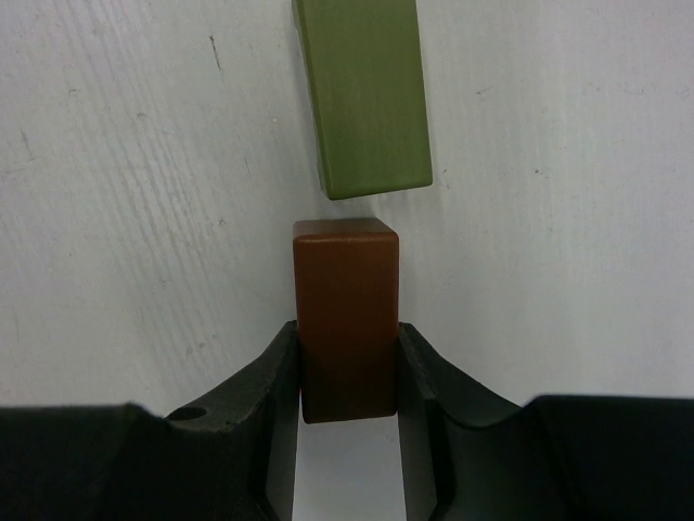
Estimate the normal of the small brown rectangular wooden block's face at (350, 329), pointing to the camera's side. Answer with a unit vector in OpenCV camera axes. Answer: [0.08, 0.22, -0.97]
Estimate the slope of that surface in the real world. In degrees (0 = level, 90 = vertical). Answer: 1°
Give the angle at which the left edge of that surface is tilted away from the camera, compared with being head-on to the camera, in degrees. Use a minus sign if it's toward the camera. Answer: -6
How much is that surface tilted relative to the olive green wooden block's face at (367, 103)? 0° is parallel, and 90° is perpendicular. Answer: 1°
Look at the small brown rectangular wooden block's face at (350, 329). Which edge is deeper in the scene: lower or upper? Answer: lower
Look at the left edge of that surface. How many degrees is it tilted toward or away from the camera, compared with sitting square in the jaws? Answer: 6° toward
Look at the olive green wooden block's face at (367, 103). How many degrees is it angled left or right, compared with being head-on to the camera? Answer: 8° right
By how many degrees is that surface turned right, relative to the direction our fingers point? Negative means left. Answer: 8
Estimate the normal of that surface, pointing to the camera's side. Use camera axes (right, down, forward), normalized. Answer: [0.09, 0.24, -0.97]
